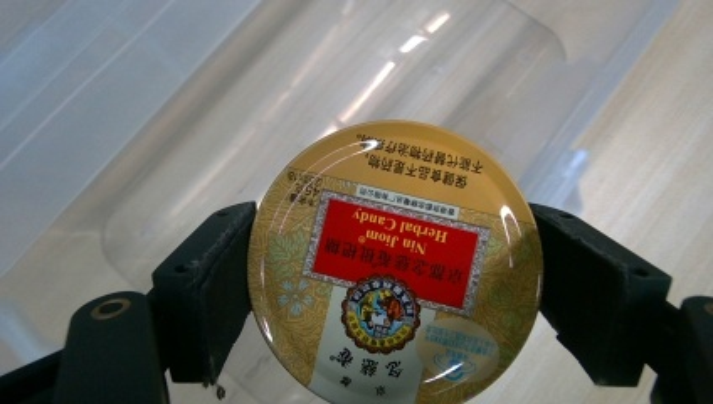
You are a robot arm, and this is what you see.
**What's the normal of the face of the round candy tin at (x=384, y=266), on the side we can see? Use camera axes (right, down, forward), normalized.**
(-0.03, -0.08, -1.00)

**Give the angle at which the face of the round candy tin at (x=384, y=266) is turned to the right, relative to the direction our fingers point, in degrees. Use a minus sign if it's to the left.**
-2

